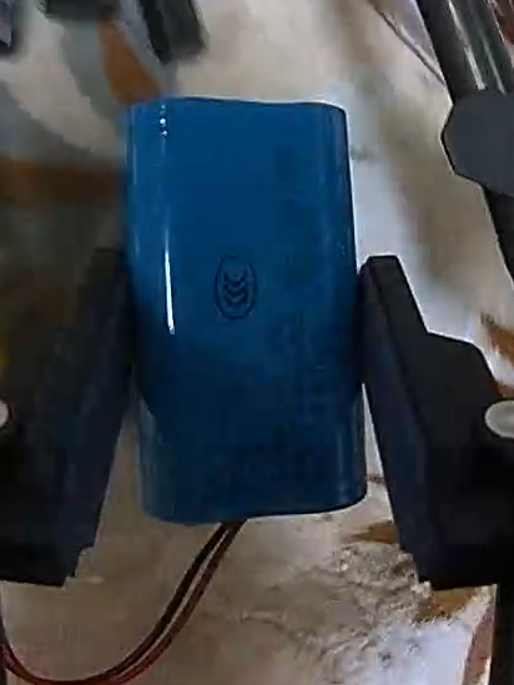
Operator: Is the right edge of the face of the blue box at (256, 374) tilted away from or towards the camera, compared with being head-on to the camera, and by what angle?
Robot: 5 degrees away
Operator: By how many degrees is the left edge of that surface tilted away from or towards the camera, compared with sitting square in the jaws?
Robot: 4 degrees towards
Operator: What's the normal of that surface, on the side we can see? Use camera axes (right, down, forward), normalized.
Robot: (0.09, -0.05, -0.99)
